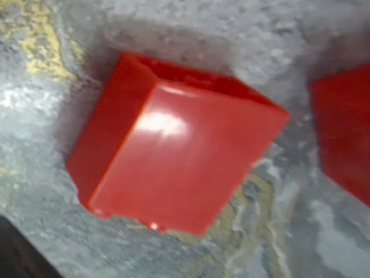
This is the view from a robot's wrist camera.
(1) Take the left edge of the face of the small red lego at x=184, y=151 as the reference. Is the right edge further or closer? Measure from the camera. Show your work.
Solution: Normal (right, down, forward): (0.49, 0.57, -0.66)
Result: further
